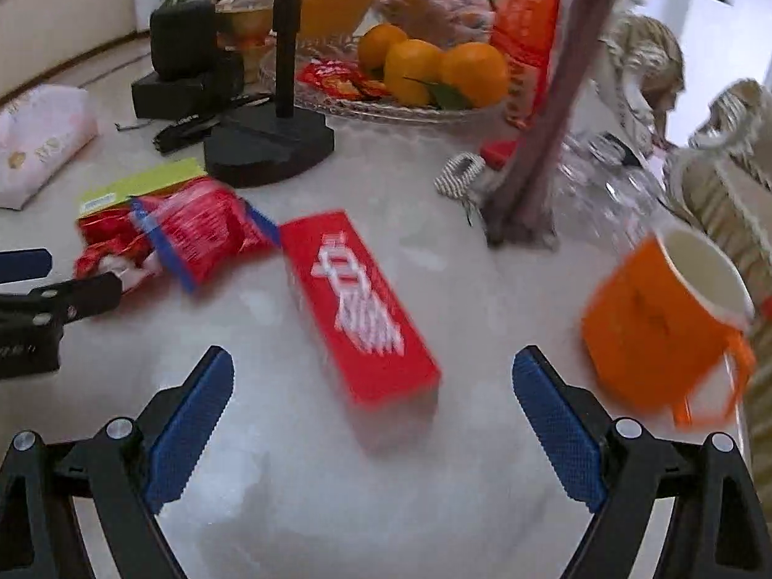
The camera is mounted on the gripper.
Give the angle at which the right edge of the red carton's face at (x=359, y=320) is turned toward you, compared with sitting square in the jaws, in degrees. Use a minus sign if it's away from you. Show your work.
Normal (right, down, forward): x=0.15, y=-0.64, z=-0.75
Line between the fingertips: x=1.00, y=0.00, z=0.03
Result: -7

